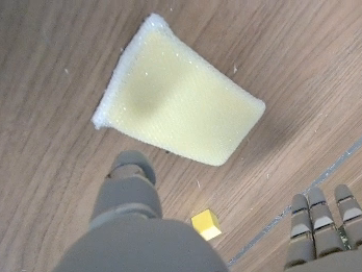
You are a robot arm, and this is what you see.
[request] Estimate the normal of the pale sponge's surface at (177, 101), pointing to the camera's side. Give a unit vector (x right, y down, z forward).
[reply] (0.14, 0.58, -0.80)
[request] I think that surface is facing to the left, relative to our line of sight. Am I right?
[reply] No.
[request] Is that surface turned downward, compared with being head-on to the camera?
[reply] Yes.
